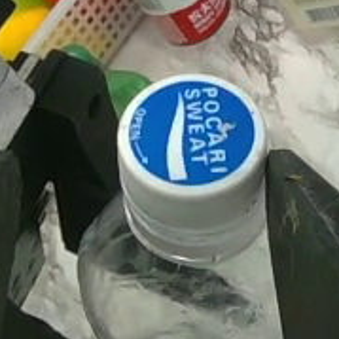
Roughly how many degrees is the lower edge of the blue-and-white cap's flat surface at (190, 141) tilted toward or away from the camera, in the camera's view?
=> toward by 33°
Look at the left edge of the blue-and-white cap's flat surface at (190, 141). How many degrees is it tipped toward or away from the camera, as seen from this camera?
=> away by 3°
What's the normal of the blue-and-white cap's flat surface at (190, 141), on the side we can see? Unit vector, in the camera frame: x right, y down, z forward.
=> [-0.07, -0.51, -0.86]
